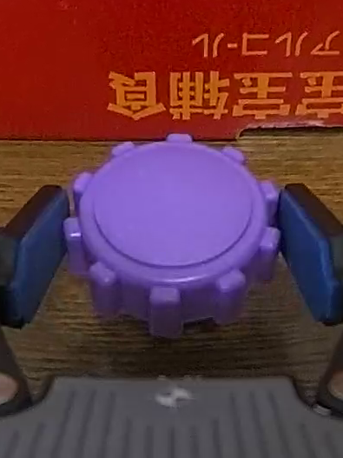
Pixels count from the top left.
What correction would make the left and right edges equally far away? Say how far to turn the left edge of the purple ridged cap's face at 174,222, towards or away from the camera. turn it 4 degrees towards the camera
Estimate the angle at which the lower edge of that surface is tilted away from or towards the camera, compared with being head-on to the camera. 38 degrees towards
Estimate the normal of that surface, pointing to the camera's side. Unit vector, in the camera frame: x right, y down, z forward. [-0.06, -0.61, -0.79]
